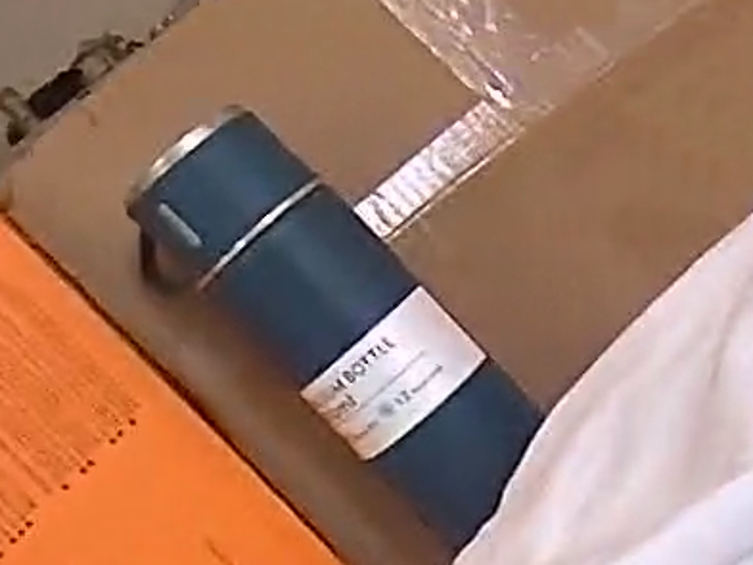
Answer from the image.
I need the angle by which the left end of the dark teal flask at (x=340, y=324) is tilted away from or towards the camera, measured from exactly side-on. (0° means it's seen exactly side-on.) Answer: 1 deg away from the camera
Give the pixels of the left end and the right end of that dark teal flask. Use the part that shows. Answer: (x=163, y=154) and (x=513, y=501)
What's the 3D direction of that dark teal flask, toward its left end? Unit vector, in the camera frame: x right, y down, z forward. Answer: (-0.69, -0.72, 0.03)
